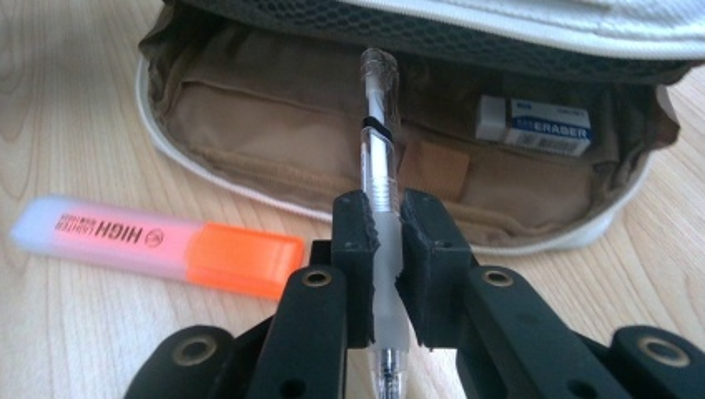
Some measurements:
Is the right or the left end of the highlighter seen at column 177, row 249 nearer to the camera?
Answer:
The right end.
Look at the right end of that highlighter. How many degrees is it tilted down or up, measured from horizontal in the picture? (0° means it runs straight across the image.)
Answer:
Down by 10°.
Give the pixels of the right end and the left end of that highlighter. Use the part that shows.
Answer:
column 300, row 271 and column 16, row 220
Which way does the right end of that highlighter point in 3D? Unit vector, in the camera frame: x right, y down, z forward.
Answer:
[0.98, 0.14, -0.14]
